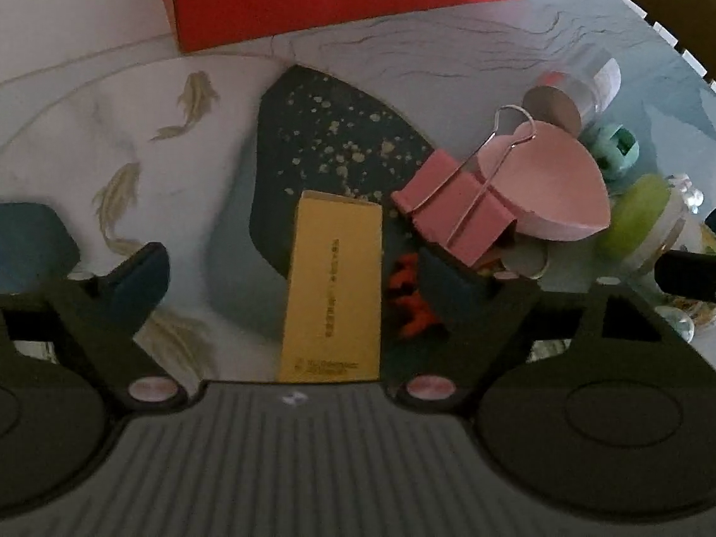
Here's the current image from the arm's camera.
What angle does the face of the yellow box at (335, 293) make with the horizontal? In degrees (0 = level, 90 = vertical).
1 degree
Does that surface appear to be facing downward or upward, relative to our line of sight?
up
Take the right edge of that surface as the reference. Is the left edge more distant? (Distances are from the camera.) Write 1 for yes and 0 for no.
0
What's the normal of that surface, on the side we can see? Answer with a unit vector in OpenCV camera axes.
[0.18, -0.41, -0.90]
